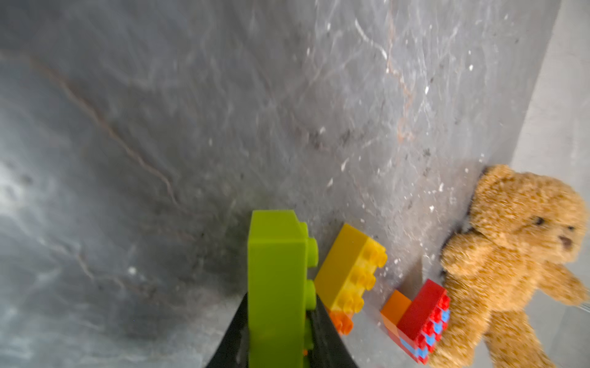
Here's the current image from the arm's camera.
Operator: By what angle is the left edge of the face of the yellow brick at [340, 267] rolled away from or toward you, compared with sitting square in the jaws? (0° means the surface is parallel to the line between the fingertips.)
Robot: away by 38°
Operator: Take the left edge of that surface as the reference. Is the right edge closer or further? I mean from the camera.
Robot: closer
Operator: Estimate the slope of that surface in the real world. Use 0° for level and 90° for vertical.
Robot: 88°
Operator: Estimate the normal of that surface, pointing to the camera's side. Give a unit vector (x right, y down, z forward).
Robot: x=-0.58, y=-0.42, z=-0.70
